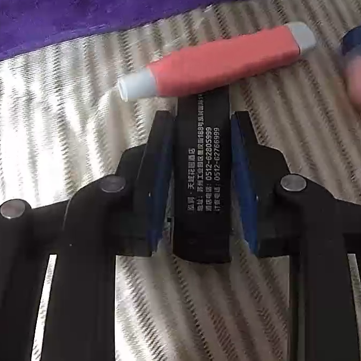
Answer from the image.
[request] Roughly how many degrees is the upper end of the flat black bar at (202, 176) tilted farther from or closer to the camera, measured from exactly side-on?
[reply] 6 degrees farther
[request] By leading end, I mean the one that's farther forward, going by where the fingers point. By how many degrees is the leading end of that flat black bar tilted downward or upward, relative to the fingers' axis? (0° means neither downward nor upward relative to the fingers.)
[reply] 45 degrees up
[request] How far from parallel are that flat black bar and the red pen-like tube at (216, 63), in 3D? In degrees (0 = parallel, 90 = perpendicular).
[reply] 65 degrees
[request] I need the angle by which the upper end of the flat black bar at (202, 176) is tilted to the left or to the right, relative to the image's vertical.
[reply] 2 degrees right
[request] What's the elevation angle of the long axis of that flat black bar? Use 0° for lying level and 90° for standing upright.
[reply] 2 degrees
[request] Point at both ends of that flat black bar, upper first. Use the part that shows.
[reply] (204, 87) and (199, 264)
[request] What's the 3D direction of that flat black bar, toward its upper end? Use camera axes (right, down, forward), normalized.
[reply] [0.05, -1.00, 0.08]
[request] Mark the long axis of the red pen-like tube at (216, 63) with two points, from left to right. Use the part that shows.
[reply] (117, 92) and (313, 33)
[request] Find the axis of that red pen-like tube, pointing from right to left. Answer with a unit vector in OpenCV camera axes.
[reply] [-0.91, 0.36, -0.20]
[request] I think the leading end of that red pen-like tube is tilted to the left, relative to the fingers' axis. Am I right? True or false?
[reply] false
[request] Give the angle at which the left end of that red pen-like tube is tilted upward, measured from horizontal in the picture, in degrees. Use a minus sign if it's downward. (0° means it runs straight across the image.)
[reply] -17
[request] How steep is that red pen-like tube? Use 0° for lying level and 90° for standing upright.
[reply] 9 degrees
